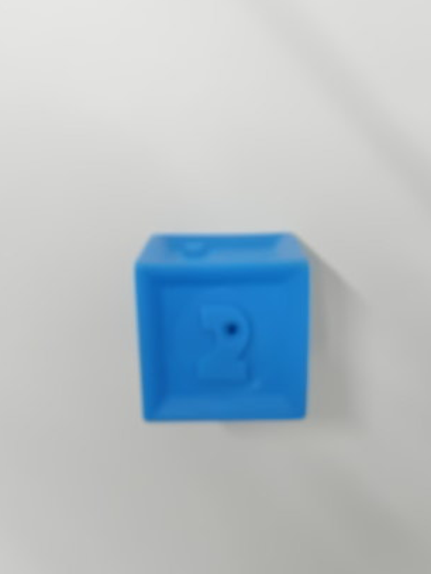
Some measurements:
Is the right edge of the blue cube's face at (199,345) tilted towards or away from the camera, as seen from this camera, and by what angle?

1° towards the camera

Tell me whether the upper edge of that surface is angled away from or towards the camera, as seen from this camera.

towards the camera

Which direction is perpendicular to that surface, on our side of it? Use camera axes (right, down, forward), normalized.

[0.00, 0.17, -0.98]

